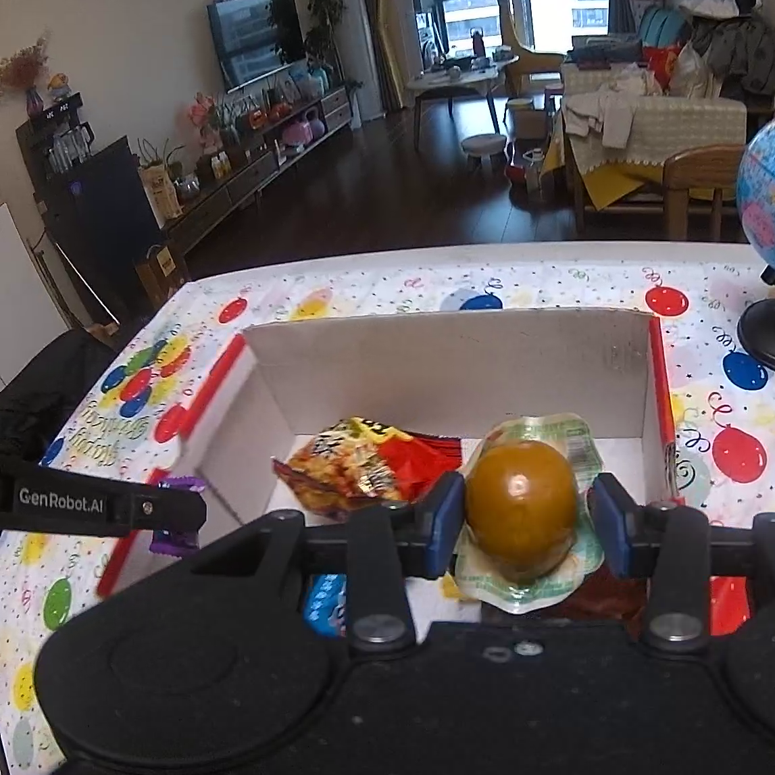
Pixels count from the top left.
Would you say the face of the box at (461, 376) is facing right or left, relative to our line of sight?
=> Left
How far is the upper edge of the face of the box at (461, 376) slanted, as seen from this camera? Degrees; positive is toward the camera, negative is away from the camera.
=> 40
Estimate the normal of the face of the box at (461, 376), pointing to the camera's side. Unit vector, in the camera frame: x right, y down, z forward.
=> (-0.29, 0.65, -0.70)
